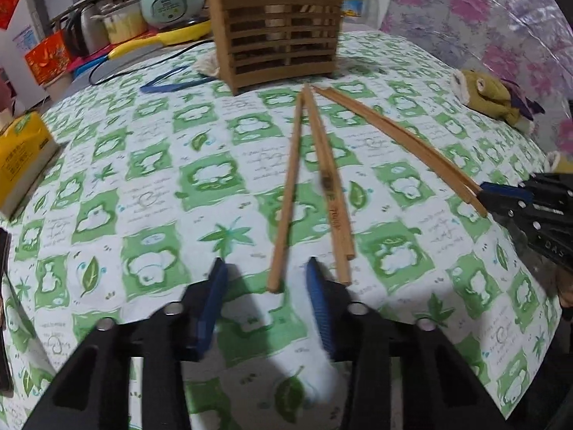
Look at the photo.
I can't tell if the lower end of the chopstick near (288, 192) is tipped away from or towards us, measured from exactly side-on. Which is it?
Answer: towards
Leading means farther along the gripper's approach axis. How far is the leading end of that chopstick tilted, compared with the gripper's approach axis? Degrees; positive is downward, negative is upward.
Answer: -39
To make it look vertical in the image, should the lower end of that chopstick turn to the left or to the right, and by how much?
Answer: turn it 8° right
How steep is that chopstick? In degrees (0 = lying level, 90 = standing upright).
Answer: 0°
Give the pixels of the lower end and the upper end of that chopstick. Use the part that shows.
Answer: (273, 292) and (301, 92)
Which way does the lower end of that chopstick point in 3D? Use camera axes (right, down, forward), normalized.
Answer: x=-0.12, y=0.82, z=-0.56
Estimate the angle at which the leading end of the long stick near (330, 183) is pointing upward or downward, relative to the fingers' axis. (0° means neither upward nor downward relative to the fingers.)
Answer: 38° up
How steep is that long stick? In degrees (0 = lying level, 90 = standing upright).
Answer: 1°
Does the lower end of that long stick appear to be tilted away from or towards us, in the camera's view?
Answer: towards
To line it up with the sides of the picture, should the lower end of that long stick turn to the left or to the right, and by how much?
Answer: turn it 12° left
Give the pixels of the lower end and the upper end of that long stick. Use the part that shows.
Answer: (348, 284) and (305, 84)
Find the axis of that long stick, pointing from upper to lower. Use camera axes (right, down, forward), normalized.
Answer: x=0.04, y=0.83, z=-0.56
